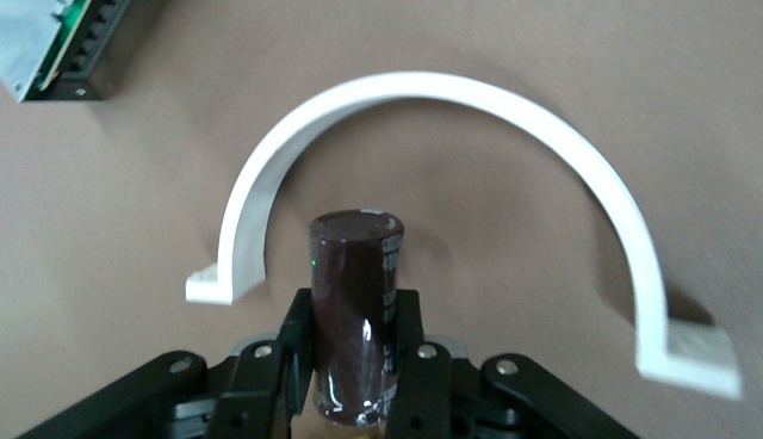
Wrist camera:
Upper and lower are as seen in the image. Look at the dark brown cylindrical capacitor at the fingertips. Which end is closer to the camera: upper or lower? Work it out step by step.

Ends: upper (354, 210); lower (357, 425)
Axis, lower to upper (right, down, forward): x=-0.01, y=-0.97, z=-0.24
Result: upper

